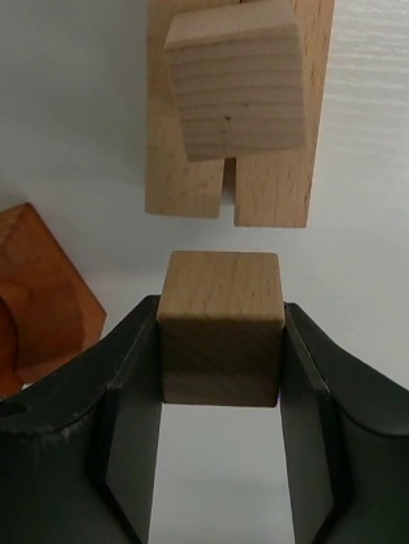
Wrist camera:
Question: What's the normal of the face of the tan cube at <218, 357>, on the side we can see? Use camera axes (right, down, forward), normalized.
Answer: [-0.09, 0.51, -0.85]

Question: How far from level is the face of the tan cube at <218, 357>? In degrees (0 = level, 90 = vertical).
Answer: 8°.

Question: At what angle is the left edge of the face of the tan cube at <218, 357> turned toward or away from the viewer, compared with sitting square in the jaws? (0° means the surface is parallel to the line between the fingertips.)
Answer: 3° away from the viewer.

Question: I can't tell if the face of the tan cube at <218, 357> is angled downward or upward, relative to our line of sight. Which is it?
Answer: Downward.

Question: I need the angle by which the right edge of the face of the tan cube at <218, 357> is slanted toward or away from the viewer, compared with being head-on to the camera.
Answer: 5° toward the viewer.

